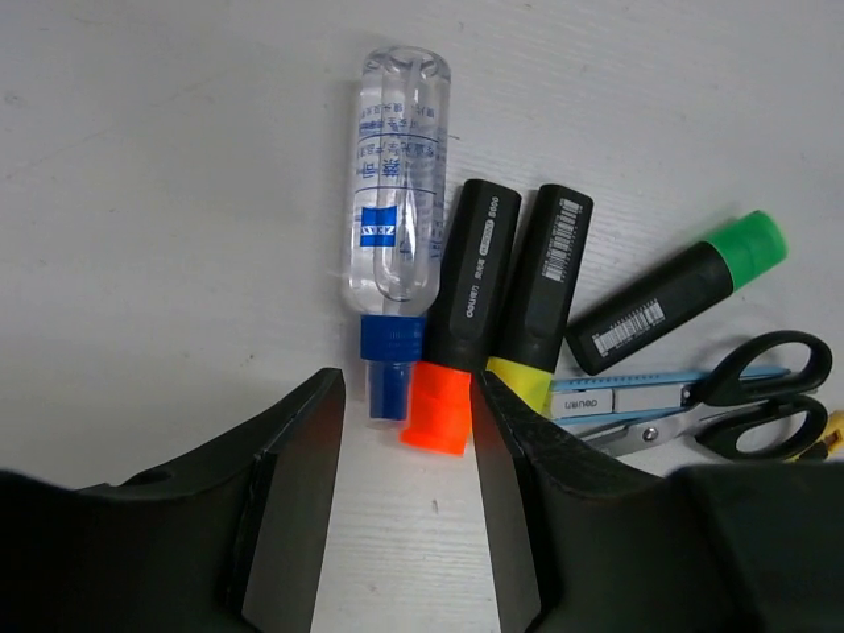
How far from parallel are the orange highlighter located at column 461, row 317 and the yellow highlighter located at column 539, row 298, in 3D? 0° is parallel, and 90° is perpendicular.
2 degrees

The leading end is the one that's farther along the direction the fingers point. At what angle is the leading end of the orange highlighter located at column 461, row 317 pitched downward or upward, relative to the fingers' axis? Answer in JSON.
{"direction": "up", "degrees": 36}

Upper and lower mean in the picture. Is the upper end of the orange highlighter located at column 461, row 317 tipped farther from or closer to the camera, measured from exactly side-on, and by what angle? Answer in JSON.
{"direction": "farther", "degrees": 5}

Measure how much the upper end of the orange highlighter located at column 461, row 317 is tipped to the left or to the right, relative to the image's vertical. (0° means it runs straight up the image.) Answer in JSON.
{"direction": "right", "degrees": 15}

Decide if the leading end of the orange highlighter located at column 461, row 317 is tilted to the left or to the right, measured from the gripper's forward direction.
Right

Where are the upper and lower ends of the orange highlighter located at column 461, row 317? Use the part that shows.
column 497, row 183 and column 426, row 449

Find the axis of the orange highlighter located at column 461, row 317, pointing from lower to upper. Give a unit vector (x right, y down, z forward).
x=0.26, y=-0.96, z=0.07

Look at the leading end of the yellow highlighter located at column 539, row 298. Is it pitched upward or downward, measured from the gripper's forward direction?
Up

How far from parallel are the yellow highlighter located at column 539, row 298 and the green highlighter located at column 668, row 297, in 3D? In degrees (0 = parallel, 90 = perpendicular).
43 degrees

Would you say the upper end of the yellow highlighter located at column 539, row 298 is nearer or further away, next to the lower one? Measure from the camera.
Further away

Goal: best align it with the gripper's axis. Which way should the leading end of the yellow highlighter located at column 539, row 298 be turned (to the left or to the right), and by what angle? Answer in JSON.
{"turn": "left", "degrees": 20}

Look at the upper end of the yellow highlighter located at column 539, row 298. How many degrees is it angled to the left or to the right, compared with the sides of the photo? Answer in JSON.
{"direction": "right", "degrees": 15}

